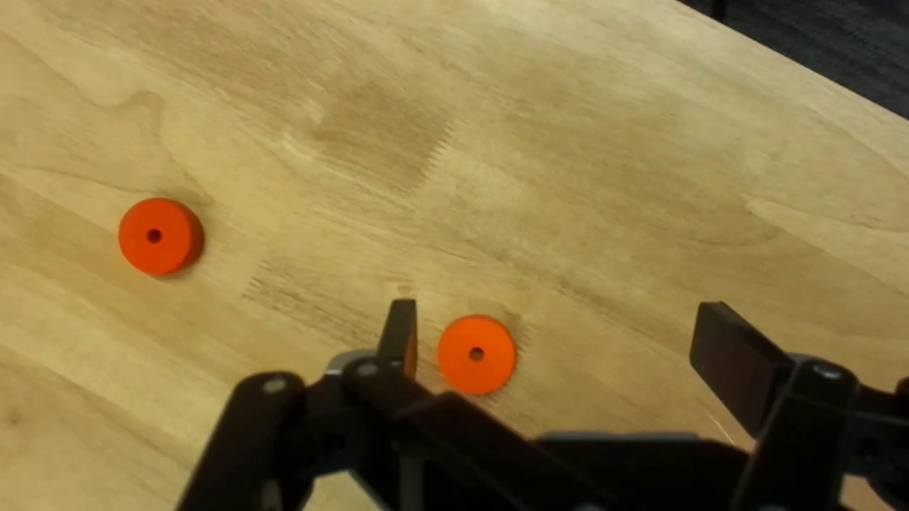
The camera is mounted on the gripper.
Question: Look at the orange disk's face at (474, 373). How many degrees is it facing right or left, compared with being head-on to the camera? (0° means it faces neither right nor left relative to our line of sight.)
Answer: Left by 2°.

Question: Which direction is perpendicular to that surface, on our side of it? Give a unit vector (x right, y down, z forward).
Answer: (-0.07, 0.04, -1.00)

